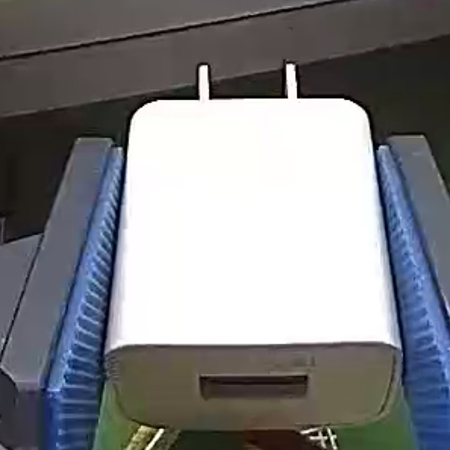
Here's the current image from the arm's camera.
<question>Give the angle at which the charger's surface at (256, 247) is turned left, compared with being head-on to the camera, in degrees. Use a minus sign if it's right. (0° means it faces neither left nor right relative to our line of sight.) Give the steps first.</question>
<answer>Normal (right, down, forward): [-0.04, -0.56, -0.83]
Result: 1</answer>
